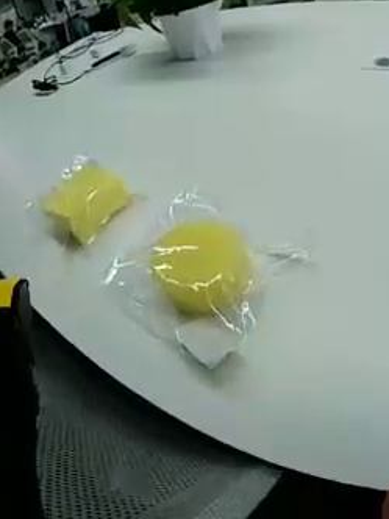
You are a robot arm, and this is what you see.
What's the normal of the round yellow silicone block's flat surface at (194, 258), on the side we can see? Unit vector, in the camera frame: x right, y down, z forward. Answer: [-0.36, -0.55, -0.76]
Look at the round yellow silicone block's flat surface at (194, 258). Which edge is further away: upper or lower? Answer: upper
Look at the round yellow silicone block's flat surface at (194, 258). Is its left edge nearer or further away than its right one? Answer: further away
